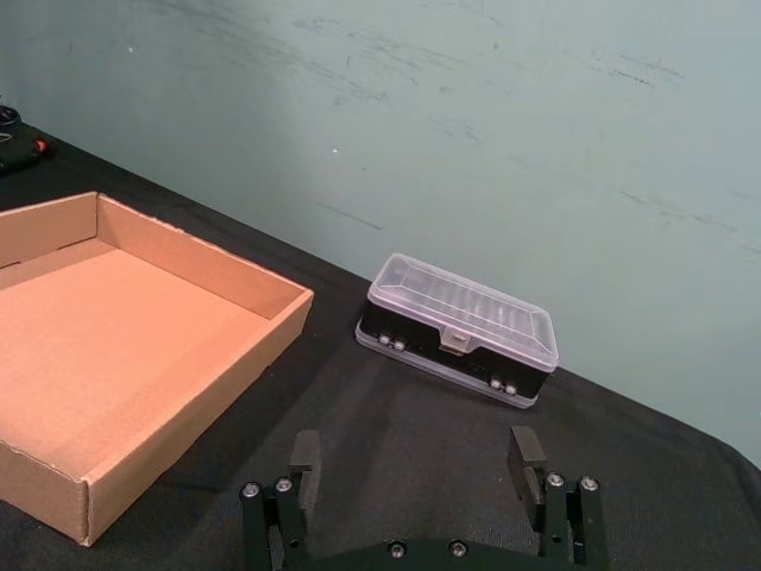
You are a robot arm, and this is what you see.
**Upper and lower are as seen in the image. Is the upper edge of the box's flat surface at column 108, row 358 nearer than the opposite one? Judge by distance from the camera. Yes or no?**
no

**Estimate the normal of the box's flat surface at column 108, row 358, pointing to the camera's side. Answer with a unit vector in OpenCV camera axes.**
[0.31, -0.84, -0.44]

